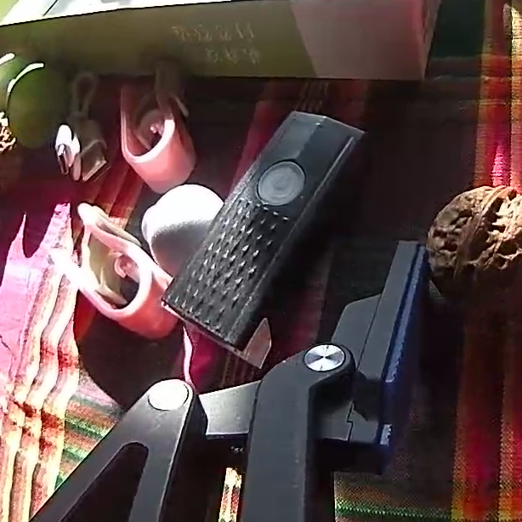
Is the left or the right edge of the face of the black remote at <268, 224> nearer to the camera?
Right.
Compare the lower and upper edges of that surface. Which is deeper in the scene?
Upper.
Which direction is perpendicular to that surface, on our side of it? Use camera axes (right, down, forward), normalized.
[-0.37, -0.44, -0.81]
